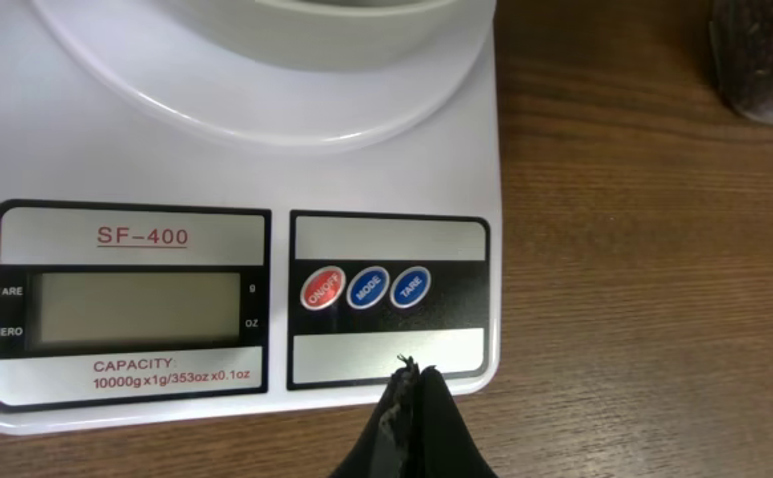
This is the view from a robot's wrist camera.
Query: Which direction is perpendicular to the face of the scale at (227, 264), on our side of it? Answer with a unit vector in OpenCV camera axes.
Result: [0.22, -0.04, -0.98]
